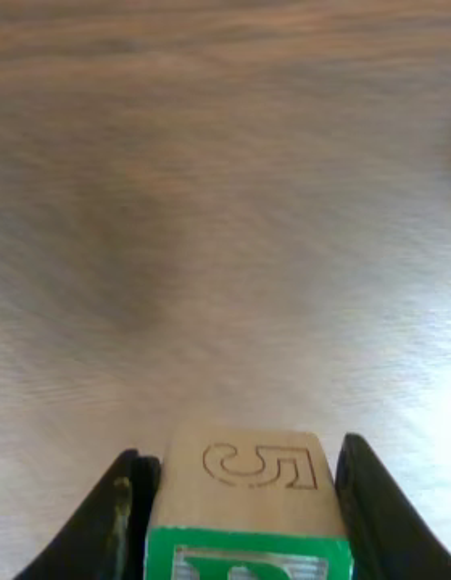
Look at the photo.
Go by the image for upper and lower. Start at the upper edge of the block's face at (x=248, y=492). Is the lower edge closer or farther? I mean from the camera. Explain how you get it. Normal (right, down, forward): [0.07, -0.97, -0.23]
Result: closer
